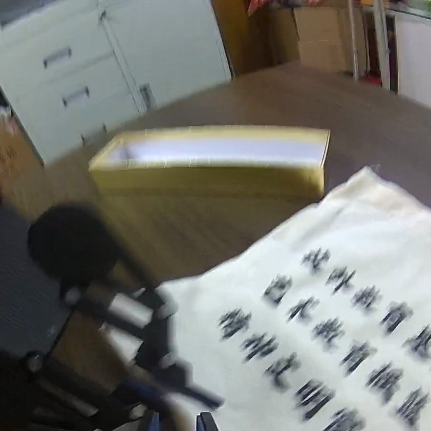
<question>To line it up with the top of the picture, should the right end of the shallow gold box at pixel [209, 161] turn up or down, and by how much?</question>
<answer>turn it 1° down</answer>
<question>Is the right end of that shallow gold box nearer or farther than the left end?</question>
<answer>nearer</answer>
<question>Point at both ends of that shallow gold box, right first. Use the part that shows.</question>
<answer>[330, 165] and [88, 170]</answer>
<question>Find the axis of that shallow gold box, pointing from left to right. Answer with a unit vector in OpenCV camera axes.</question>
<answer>(0.90, 0.04, -0.43)</answer>
